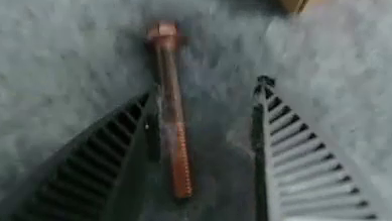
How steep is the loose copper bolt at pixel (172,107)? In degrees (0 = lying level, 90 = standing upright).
6 deg.

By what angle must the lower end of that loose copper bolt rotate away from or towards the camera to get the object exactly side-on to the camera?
Turn it 15 deg away from the camera.

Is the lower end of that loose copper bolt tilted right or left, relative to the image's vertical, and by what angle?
7 deg right.

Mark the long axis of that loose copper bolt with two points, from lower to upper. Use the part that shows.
(183,198) and (162,21)

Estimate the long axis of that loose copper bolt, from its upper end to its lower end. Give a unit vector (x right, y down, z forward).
(0.13, 0.96, -0.23)

